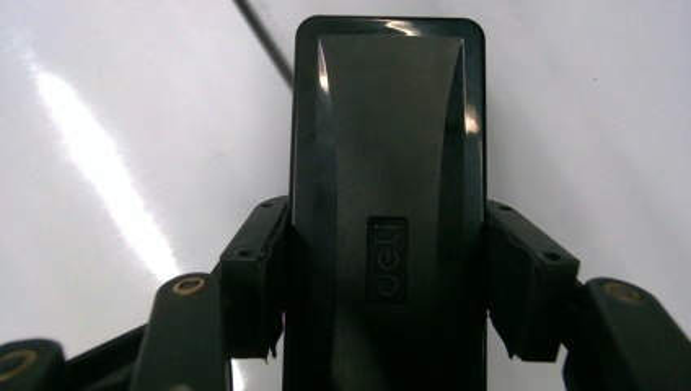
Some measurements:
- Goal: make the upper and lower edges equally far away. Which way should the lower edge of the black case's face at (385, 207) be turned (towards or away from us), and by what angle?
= turn it away from us by 5 degrees
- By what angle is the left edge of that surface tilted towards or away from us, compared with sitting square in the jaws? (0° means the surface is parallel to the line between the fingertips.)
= away from us by 2 degrees
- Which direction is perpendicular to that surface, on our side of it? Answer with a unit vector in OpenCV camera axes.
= x=-0.02, y=-0.13, z=-0.99
